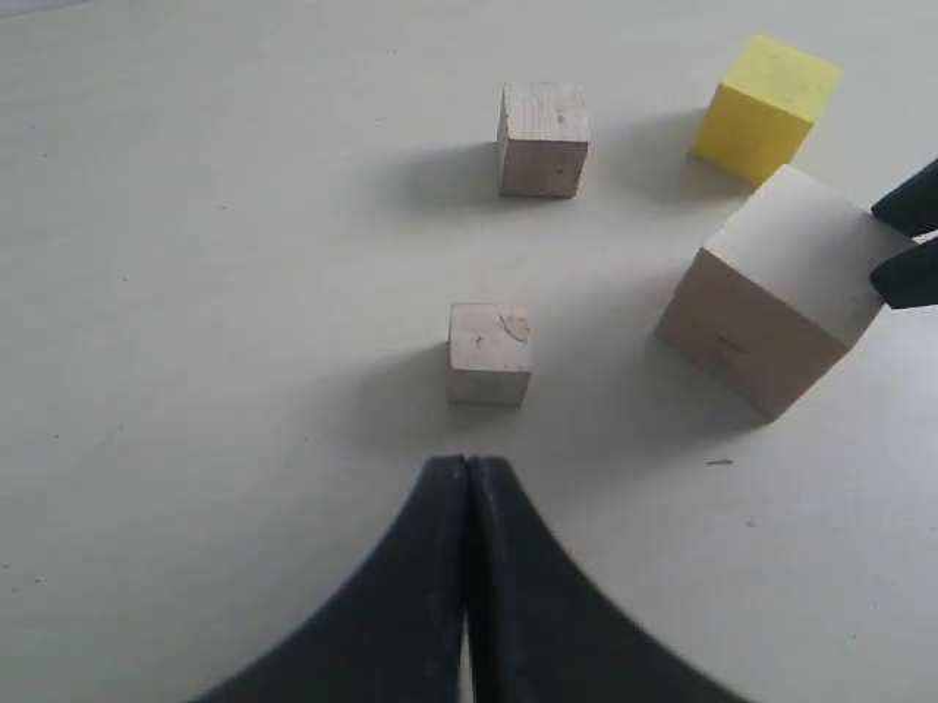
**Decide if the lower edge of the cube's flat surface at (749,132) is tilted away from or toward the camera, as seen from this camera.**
away

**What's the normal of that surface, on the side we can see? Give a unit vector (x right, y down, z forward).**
[-0.54, 0.73, -0.42]

